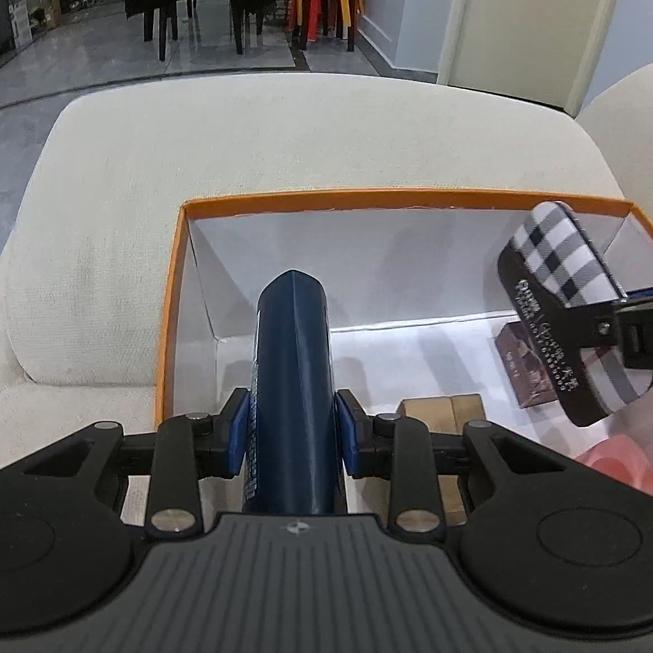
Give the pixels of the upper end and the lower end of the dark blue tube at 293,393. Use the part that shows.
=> 292,270 and 294,515
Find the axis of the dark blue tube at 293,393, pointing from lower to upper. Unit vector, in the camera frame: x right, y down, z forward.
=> (-0.06, -0.69, 0.72)
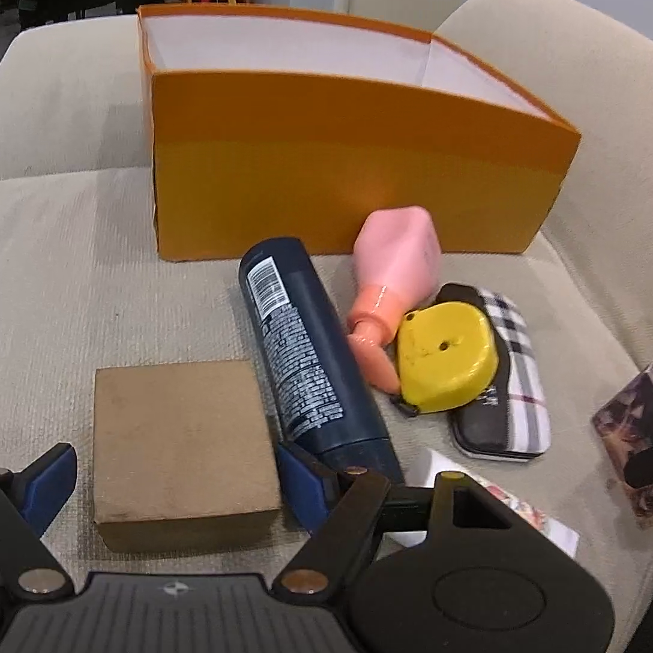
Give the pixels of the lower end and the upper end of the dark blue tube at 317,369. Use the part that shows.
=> 366,498 and 260,242
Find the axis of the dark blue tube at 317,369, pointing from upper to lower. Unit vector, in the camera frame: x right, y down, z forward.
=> (0.36, 0.74, -0.57)
